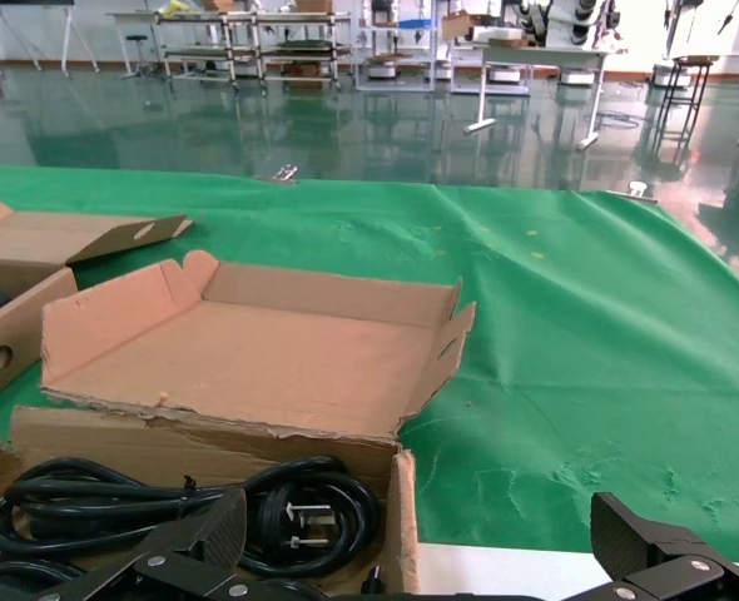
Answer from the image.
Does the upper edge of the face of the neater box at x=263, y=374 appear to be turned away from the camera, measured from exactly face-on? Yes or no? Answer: yes
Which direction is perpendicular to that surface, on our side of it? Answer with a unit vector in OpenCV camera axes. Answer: [0.03, -0.93, -0.37]
